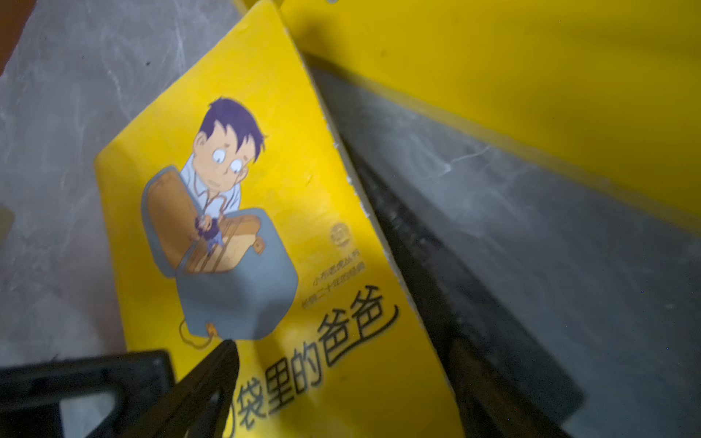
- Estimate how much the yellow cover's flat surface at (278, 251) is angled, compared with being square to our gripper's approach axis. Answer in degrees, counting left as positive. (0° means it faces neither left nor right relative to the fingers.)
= 21
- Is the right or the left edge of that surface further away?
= left
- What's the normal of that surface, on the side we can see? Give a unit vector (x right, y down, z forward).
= (-0.27, -0.10, -0.96)
